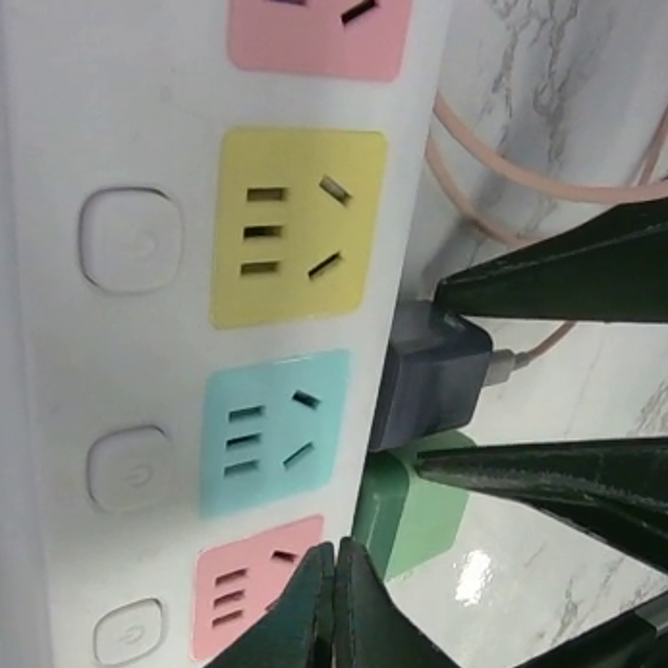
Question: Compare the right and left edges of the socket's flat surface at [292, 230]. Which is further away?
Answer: right

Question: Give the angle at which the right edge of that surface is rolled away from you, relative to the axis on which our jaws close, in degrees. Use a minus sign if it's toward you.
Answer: 36

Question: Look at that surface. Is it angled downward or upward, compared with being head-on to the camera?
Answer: down

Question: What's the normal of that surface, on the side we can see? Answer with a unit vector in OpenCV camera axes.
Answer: (0.59, 0.39, -0.71)

